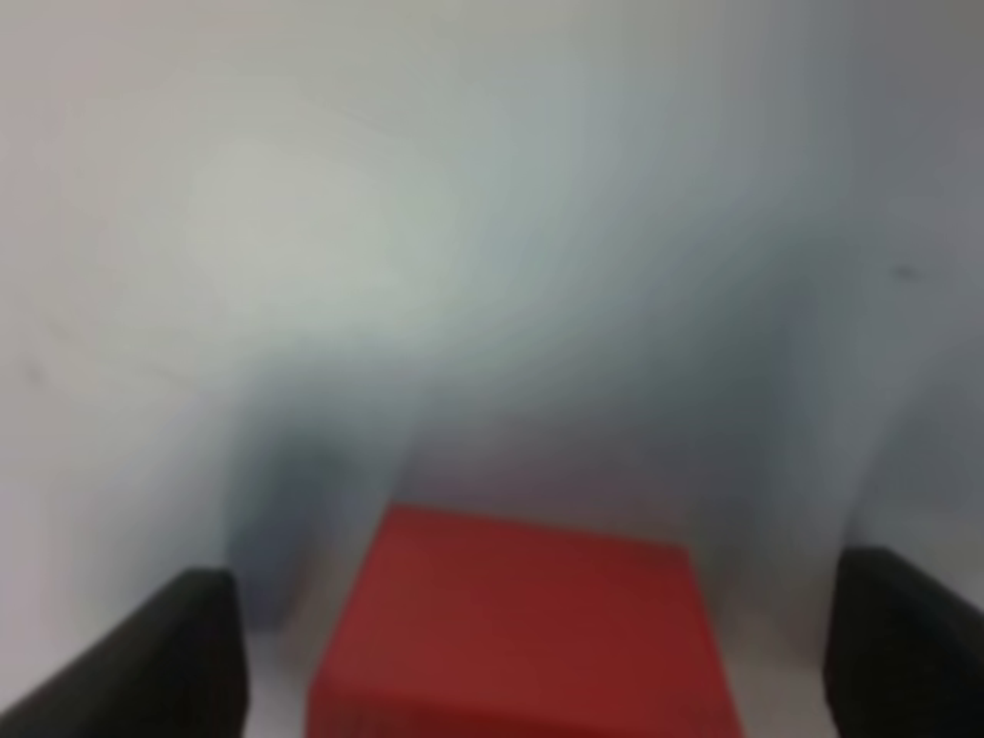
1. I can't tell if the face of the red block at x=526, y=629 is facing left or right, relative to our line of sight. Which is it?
right
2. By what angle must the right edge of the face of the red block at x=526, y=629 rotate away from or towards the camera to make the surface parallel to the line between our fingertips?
turn it towards the camera by 6°
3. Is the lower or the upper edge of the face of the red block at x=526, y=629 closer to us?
lower
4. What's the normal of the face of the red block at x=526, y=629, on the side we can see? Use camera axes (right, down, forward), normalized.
[0.12, -0.95, -0.28]
